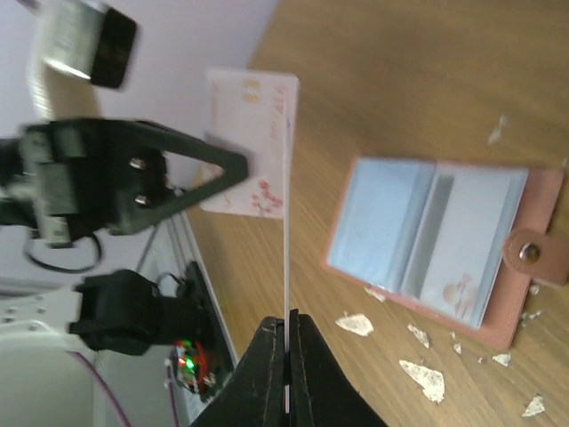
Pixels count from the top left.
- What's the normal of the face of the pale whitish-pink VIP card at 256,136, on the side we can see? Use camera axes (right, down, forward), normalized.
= (-0.07, 0.21, -0.97)
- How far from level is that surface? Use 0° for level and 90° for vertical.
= 55 degrees
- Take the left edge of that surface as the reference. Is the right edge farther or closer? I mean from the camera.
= closer
